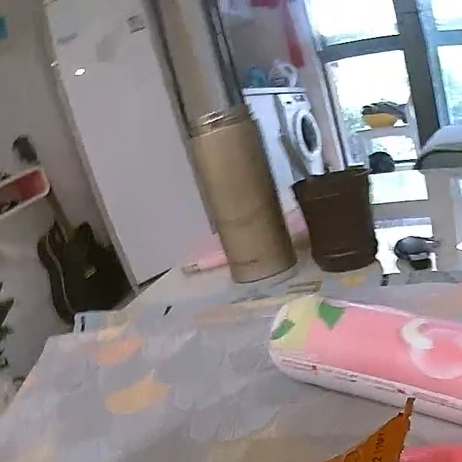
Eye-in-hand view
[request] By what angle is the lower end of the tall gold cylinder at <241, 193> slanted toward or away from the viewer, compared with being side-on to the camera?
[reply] 7 degrees away from the viewer
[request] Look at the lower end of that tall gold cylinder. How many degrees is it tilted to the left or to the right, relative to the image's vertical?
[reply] 16 degrees to the right
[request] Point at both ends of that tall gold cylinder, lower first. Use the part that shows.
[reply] <266, 277> and <218, 110>
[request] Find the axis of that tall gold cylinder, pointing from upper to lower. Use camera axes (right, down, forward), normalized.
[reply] [0.30, 0.93, 0.19]
